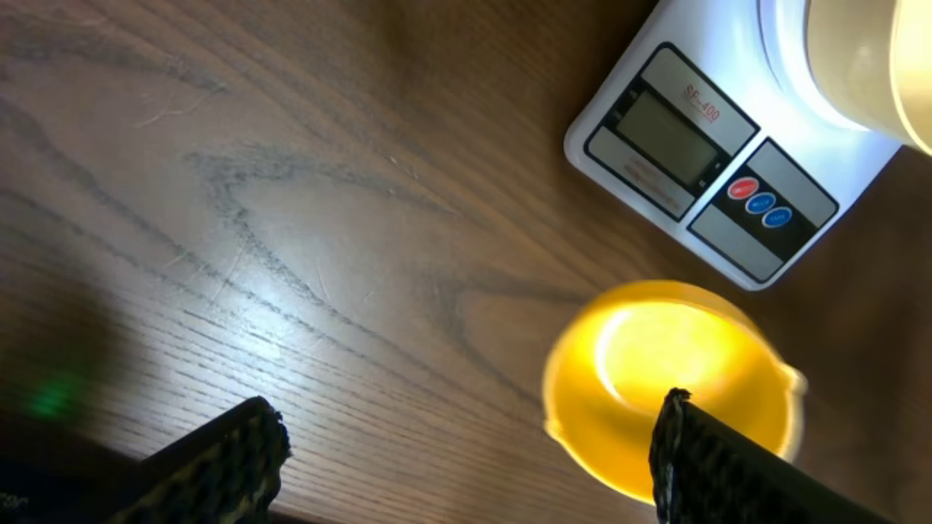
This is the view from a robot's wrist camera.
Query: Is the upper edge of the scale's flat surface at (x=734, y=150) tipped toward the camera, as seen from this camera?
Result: Yes.
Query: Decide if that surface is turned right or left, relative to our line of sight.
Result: Right.
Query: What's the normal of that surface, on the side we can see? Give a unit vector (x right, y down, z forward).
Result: x=0.15, y=0.45, z=-0.88
